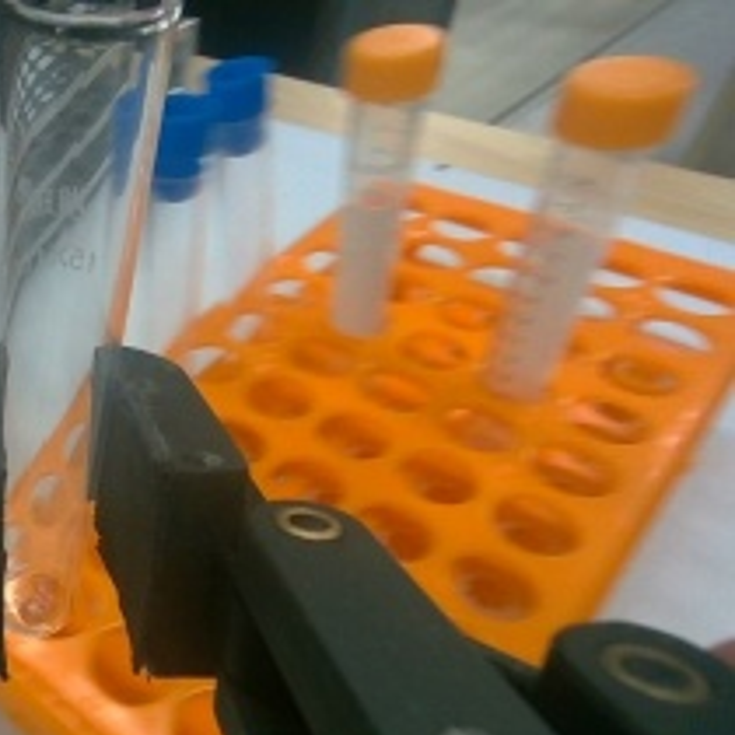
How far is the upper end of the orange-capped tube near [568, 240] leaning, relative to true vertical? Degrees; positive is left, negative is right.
4
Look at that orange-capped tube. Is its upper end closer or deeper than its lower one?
closer
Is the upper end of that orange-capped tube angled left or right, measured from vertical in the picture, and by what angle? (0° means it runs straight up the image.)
20 degrees right
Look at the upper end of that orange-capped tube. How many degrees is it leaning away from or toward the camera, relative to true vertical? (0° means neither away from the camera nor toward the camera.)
4 degrees toward
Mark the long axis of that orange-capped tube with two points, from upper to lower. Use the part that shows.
[638, 57] and [510, 398]
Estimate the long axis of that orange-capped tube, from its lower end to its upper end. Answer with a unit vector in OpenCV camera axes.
(0.11, -0.73, -0.67)
